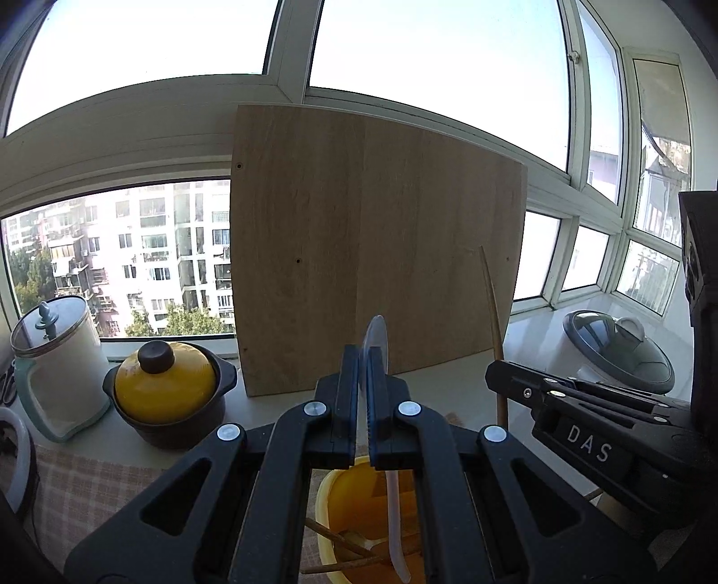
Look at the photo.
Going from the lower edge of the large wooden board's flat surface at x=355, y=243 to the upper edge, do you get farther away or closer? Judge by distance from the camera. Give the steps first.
Normal (right, down, forward): [0.38, 0.29, -0.88]
Result: Closer
